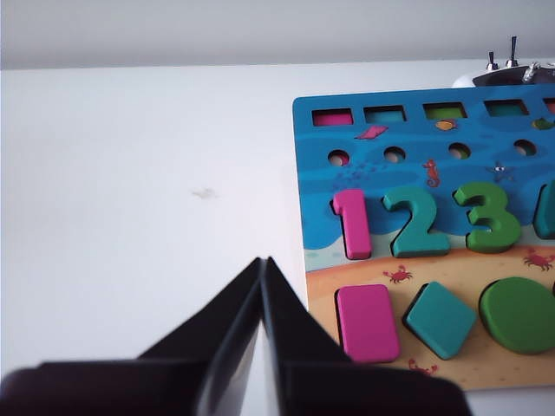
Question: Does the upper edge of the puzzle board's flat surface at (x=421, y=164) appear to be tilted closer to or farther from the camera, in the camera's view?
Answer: farther from the camera

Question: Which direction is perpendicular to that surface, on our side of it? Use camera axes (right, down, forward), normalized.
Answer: [-0.04, -0.54, -0.84]

